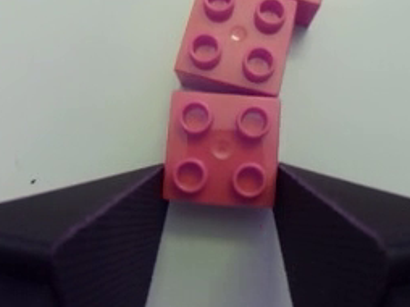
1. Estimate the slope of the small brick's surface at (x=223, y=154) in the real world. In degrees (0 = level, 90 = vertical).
6 degrees
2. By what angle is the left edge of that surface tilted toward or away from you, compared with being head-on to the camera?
1 degree away
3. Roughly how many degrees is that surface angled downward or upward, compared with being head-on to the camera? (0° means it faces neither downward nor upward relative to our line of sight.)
4 degrees down
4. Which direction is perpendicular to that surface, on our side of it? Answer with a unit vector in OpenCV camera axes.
(-0.06, 0.06, -1.00)
